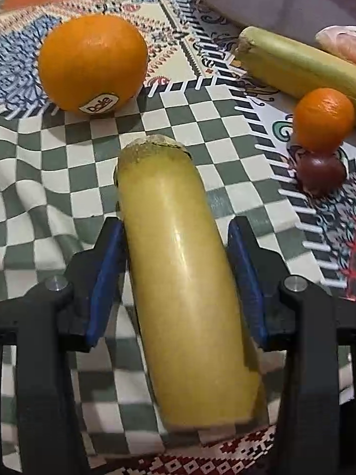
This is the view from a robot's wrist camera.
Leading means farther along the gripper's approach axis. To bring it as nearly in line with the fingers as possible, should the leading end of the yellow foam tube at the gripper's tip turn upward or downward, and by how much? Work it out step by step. Ends: upper (146,136); lower (223,427)
Axis, lower to upper (right, down, forward): x=-0.23, y=-0.89, z=0.41
Fingers: x=-0.01, y=-0.53, z=0.85
Result: Turn it 33 deg down
